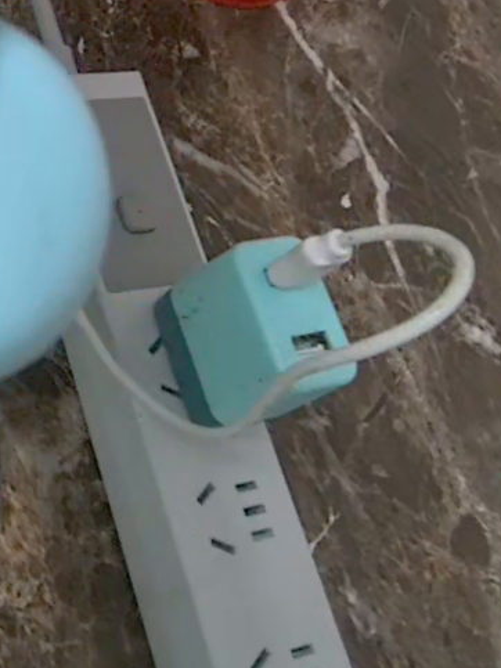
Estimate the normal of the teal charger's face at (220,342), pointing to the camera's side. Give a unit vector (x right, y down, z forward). [-0.74, 0.14, -0.66]
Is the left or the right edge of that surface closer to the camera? right
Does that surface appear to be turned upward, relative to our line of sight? no
